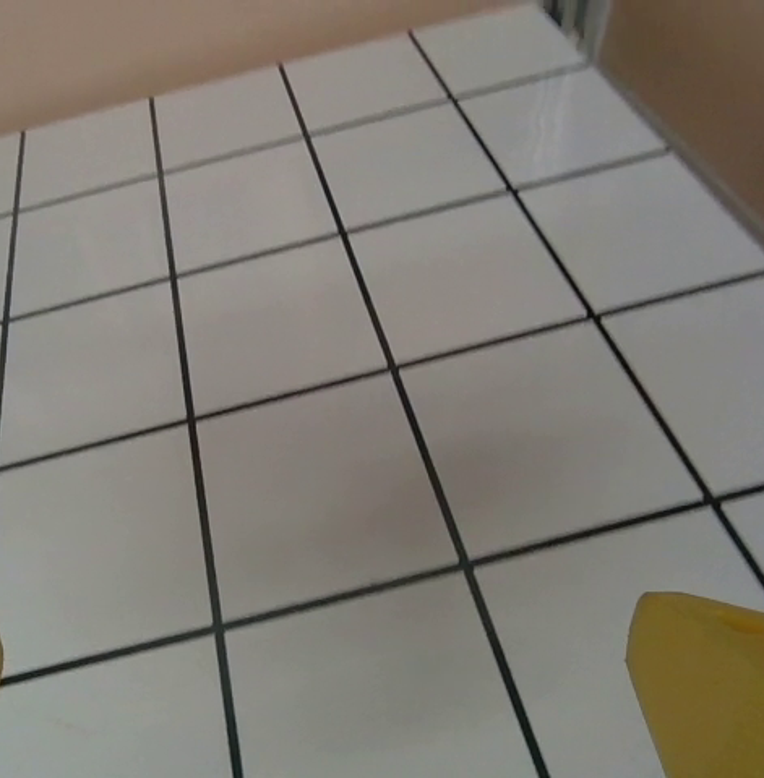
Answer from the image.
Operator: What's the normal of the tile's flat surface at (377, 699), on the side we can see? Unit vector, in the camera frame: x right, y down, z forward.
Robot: (-0.04, -0.57, -0.82)
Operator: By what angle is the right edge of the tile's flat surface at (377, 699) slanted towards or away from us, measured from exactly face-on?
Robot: 2 deg towards
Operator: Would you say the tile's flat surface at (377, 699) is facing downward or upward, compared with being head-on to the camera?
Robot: up
